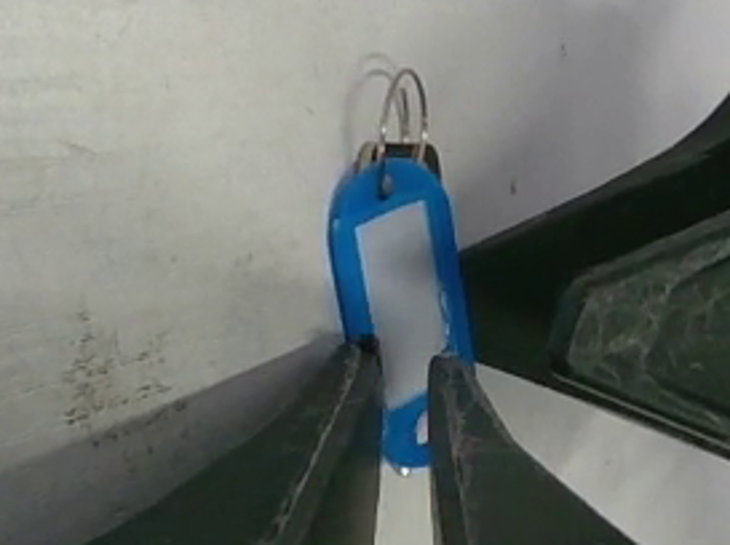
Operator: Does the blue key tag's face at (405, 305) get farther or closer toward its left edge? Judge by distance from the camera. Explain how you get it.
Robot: Normal (right, down, forward): [0.68, 0.12, -0.73]
Result: closer
